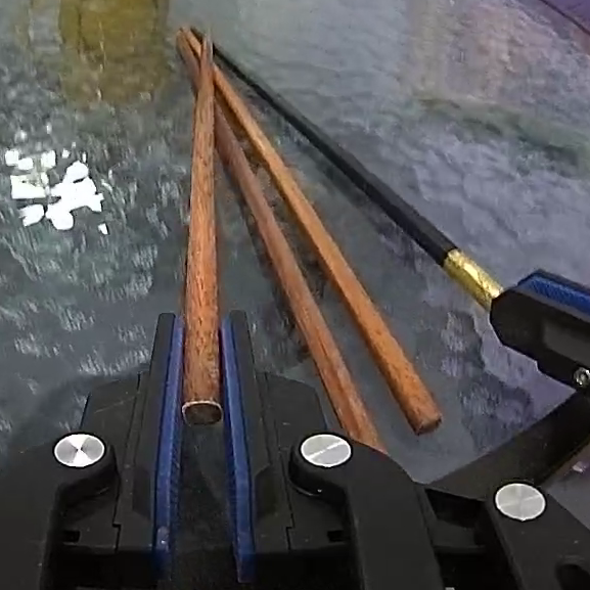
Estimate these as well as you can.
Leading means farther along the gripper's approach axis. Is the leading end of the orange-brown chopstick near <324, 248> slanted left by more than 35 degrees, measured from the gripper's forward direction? no
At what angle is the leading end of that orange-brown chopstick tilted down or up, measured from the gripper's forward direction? up by 18 degrees
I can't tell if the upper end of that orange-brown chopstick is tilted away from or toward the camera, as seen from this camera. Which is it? away from the camera
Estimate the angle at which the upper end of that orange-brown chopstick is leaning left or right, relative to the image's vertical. left by 32 degrees
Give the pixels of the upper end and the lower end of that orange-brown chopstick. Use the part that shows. <211, 68> and <433, 429>
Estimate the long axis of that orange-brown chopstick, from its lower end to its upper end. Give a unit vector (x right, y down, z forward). [-0.35, -0.68, 0.64]
